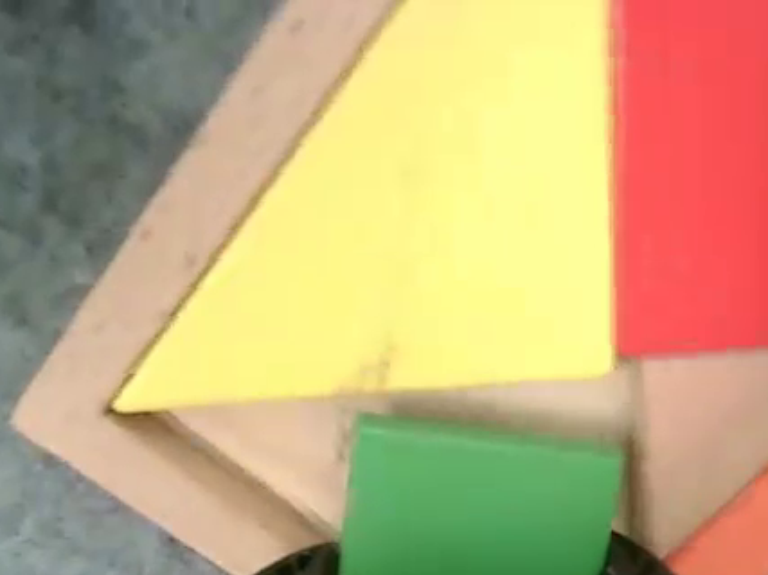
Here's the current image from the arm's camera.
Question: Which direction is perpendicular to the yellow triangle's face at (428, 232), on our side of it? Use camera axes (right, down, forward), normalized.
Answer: (-0.07, 0.21, -0.98)

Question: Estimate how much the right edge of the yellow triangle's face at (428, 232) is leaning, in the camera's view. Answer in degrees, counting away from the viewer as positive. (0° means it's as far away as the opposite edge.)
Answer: -1

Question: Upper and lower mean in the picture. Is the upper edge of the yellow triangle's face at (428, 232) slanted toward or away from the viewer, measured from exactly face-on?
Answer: toward the viewer

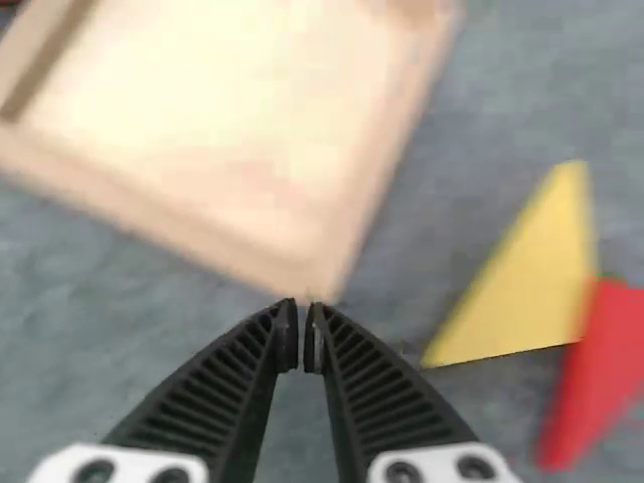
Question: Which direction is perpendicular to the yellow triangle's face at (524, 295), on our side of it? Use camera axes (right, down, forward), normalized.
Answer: (0.26, -0.09, -0.96)

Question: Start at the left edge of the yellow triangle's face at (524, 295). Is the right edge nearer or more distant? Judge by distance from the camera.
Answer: more distant

